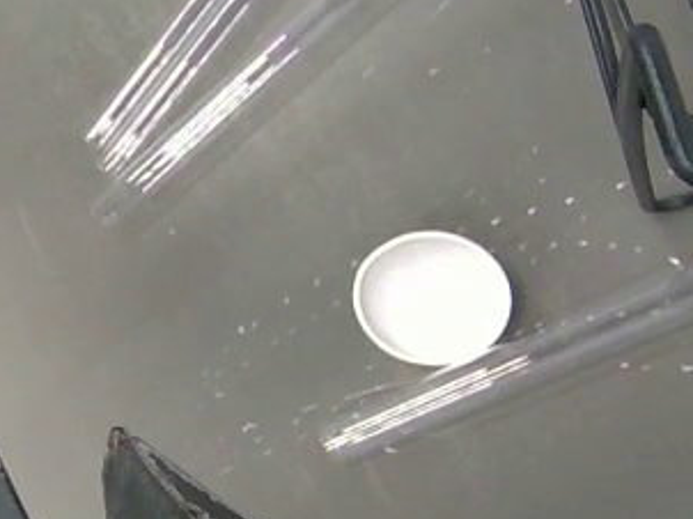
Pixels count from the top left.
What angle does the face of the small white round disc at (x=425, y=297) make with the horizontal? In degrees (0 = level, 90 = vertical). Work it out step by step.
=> Normal (right, down, forward): [-0.44, 0.21, -0.88]
Up: [-0.19, -0.16, -0.97]
Result: 26°
